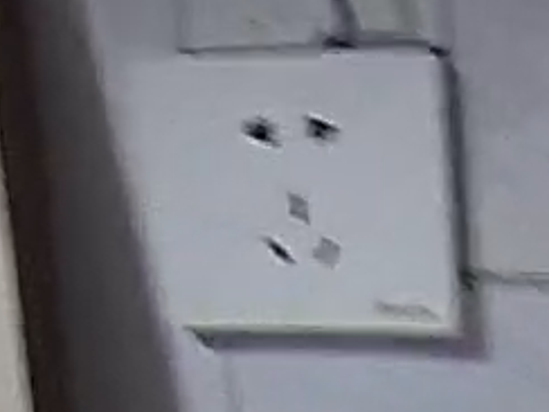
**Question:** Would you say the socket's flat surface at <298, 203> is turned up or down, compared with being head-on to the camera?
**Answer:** down

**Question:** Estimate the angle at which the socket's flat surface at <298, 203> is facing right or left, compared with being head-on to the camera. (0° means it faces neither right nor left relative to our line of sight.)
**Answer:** left by 17°

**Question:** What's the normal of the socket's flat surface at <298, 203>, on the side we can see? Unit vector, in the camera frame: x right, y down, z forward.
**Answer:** (-0.30, 0.19, -0.94)

